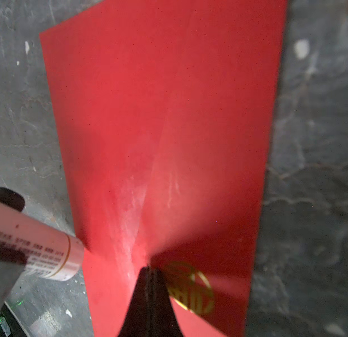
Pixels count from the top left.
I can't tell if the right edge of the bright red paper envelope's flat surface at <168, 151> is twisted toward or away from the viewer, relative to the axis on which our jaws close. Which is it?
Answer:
toward
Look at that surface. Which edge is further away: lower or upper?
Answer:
lower
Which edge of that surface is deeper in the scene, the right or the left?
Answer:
left
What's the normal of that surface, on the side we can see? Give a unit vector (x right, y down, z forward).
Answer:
x=-0.47, y=0.26, z=-0.84
